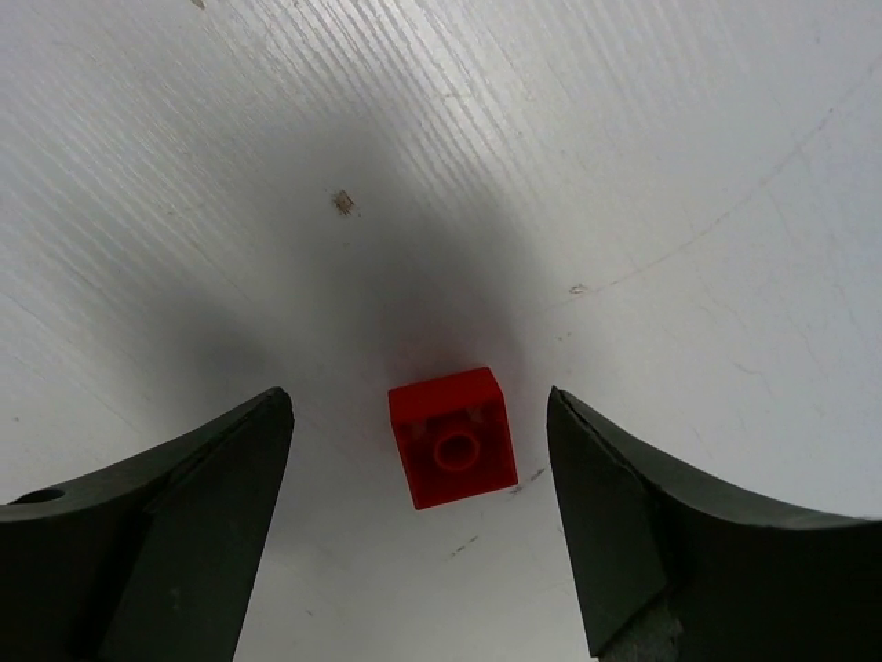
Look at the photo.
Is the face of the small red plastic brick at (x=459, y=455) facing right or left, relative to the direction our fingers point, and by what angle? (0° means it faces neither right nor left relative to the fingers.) 10 deg right
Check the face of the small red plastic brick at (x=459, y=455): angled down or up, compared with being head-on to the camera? Down
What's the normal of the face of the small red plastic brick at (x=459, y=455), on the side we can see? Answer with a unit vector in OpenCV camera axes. x=0.15, y=0.33, z=-0.93
